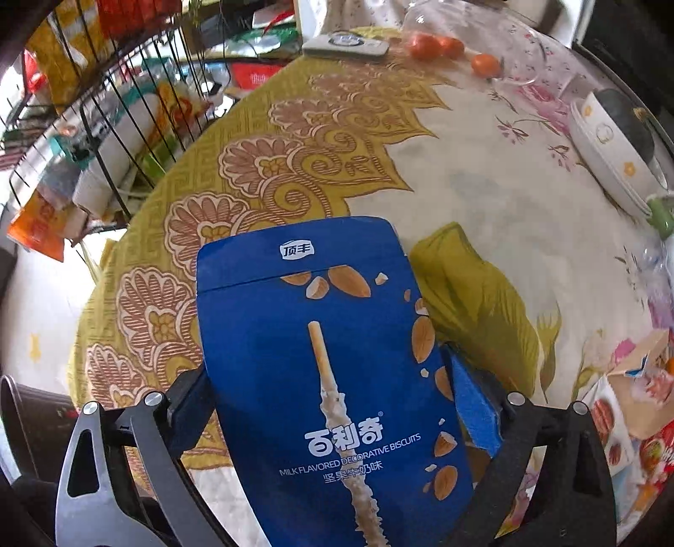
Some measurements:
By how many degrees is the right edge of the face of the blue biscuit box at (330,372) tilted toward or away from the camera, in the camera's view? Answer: 2° away
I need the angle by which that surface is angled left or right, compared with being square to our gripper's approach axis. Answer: 4° right
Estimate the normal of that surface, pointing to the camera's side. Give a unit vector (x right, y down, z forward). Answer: x=0.06, y=-0.37, z=-0.93
